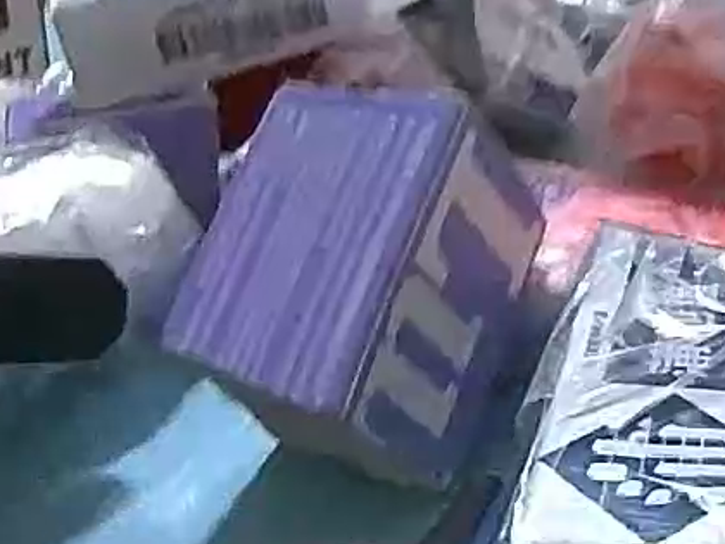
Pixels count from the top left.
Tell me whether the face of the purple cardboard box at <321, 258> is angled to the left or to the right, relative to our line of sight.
To the left

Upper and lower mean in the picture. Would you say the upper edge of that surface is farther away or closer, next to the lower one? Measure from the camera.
Farther away

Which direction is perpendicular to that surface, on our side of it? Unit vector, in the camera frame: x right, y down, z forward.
[-0.46, -0.45, -0.77]

